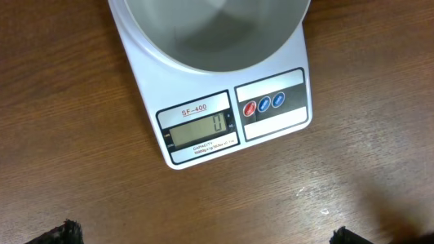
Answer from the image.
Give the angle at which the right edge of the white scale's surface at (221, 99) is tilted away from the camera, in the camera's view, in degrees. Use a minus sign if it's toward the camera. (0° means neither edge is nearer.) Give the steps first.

Normal (right, down, forward): [0.22, 0.27, -0.94]
Result: 14

